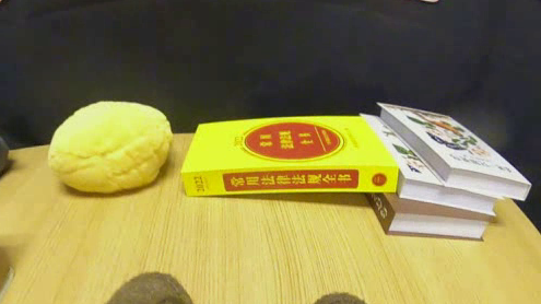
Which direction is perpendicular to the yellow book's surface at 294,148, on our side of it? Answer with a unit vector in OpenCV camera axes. [-0.09, -0.87, -0.48]
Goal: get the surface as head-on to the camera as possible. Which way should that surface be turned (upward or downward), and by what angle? turn it down by 62°
